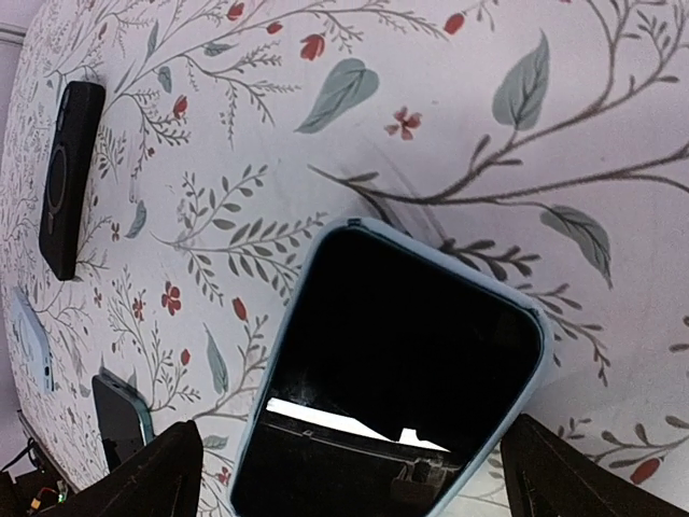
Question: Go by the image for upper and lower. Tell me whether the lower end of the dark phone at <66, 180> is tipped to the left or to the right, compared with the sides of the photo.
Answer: Left

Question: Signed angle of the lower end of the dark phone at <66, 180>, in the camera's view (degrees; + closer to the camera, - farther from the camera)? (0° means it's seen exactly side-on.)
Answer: -11

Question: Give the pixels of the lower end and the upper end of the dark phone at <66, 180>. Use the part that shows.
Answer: <56, 279> and <87, 82>

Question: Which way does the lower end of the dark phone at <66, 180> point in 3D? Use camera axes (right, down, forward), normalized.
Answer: x=-0.30, y=0.93, z=0.22

